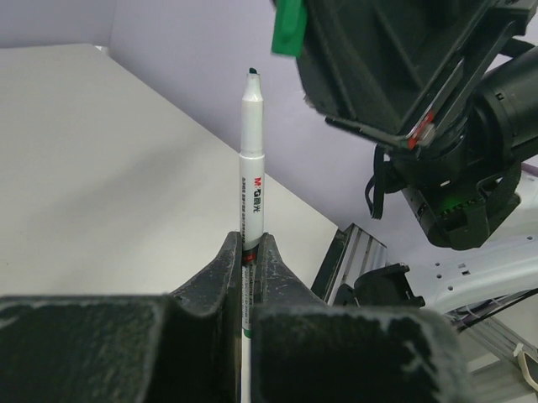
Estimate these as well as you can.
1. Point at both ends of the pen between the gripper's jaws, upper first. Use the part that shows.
(254,68) and (247,337)
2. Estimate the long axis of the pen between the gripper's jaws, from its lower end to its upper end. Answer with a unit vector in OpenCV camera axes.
(0.05, -0.93, -0.37)
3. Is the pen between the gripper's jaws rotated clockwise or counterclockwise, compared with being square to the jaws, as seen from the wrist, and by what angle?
3 degrees clockwise
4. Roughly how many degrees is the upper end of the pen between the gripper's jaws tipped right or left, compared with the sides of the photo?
2 degrees right
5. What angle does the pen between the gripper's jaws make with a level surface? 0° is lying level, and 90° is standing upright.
59 degrees
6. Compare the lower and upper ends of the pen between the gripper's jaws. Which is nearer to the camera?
the upper end
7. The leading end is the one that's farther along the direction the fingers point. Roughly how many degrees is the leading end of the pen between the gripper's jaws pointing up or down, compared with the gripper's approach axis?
62 degrees up
